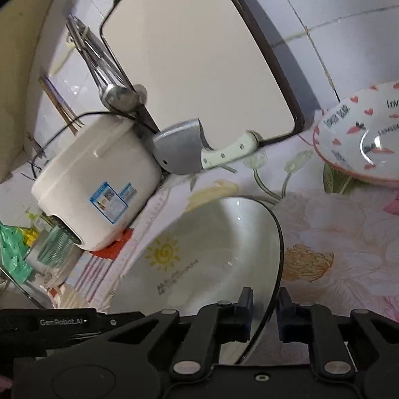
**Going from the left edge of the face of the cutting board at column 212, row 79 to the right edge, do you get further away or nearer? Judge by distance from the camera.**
nearer

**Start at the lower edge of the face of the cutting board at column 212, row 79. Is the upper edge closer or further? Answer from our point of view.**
closer

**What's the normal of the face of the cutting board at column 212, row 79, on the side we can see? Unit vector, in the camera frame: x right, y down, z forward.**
x=-0.58, y=0.60, z=-0.55

